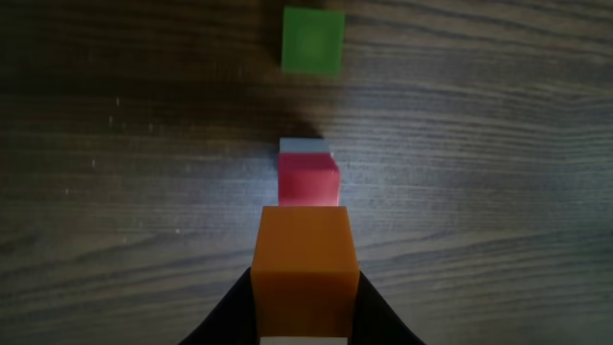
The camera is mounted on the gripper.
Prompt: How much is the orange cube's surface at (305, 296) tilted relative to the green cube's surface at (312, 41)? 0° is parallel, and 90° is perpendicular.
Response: 5°

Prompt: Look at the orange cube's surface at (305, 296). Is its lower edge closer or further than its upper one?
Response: Further

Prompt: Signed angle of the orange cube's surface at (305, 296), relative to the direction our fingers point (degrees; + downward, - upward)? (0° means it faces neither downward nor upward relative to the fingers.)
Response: -6

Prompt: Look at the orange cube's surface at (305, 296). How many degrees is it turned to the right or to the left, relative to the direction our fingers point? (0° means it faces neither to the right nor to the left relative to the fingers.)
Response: 4° right

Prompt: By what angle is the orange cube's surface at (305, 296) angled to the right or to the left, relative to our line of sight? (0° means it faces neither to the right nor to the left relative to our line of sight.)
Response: 1° right

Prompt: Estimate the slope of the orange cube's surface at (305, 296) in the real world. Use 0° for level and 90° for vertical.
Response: 5°

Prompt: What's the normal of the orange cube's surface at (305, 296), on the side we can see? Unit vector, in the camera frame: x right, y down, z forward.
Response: x=0.02, y=0.35, z=-0.94

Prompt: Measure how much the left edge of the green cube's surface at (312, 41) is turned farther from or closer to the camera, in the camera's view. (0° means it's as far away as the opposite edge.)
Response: 8° closer

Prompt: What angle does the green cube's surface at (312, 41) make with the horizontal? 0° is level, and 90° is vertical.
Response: 1°

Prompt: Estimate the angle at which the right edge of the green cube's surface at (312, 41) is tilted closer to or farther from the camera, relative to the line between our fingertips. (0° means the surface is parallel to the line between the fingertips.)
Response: 9° farther

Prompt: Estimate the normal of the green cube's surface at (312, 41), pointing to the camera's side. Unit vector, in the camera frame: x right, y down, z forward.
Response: x=0.11, y=0.34, z=-0.93

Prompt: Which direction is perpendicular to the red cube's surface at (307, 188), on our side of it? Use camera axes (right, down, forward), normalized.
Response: x=0.02, y=0.31, z=-0.95

